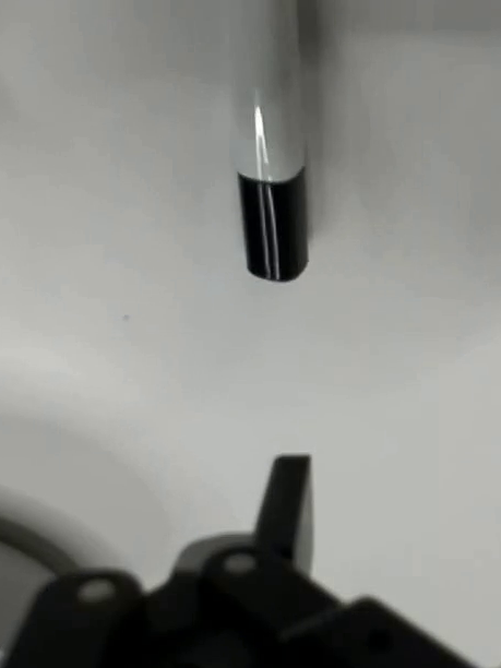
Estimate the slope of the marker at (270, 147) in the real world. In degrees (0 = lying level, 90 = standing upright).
14°

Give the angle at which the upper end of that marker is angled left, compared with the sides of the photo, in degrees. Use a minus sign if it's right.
4

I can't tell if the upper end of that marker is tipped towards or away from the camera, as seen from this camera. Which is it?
Towards

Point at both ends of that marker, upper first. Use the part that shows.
(260, 0) and (278, 281)

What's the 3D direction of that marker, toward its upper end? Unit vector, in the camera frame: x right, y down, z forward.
x=-0.07, y=-0.89, z=-0.46

